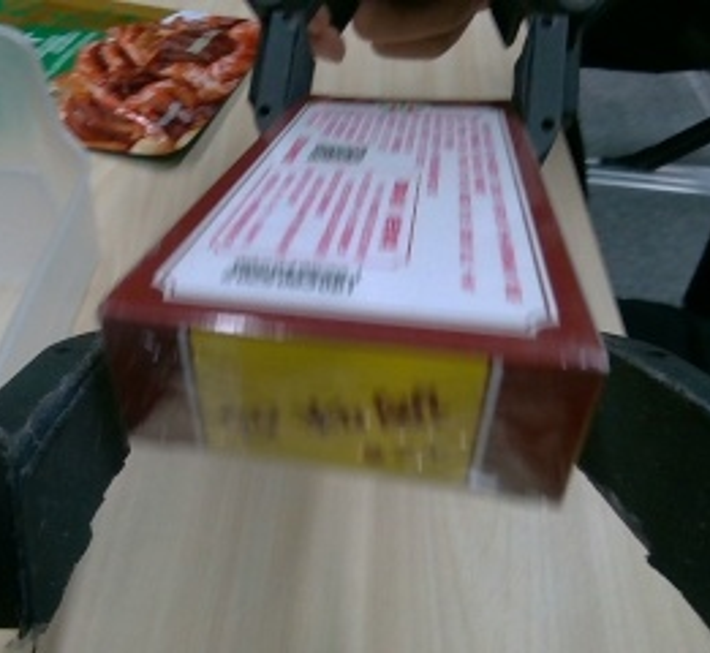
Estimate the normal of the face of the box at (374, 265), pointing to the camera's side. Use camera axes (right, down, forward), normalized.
(0.04, -0.80, -0.59)
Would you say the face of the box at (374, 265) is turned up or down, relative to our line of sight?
Up.
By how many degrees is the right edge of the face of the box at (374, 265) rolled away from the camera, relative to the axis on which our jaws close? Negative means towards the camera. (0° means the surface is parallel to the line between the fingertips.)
-1
